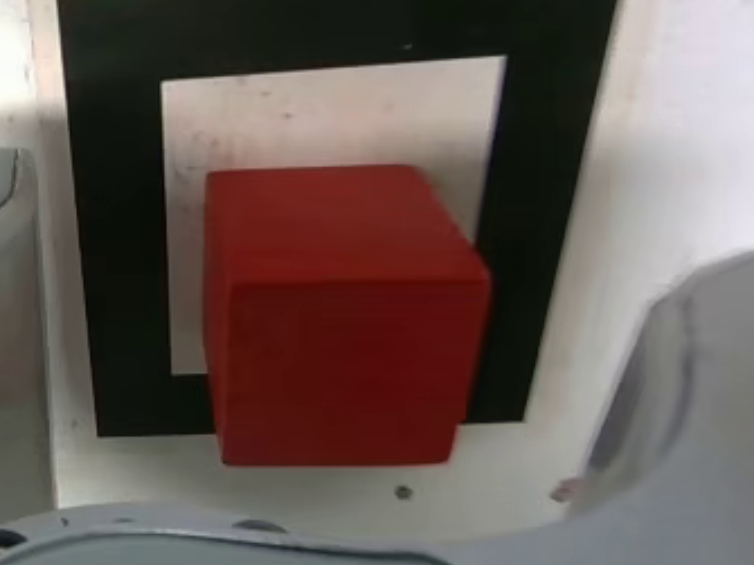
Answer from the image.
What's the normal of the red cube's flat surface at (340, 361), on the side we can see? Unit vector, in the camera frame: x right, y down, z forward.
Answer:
x=0.24, y=0.53, z=-0.81
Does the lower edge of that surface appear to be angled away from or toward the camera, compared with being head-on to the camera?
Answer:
Away.
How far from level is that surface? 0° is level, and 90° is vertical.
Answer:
1 degree.
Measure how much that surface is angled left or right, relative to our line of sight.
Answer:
Right by 15 degrees.
